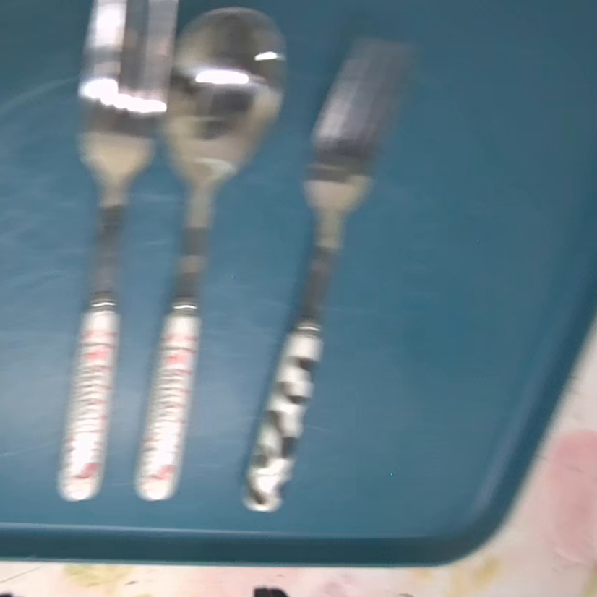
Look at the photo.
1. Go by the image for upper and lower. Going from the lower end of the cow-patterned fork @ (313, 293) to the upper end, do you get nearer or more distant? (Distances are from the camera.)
Nearer
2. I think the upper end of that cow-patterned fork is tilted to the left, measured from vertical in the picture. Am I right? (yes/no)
No
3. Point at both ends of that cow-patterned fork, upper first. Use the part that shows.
(369, 39) and (263, 513)
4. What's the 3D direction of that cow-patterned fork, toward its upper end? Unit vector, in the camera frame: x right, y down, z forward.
[0.20, -0.96, -0.18]
